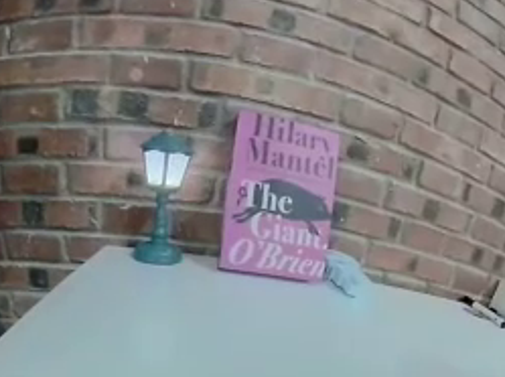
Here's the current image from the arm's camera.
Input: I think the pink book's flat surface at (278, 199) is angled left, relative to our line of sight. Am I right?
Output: no
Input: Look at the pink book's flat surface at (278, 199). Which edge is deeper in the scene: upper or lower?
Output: upper
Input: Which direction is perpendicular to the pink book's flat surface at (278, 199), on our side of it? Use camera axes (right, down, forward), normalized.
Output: (0.22, -0.27, -0.94)
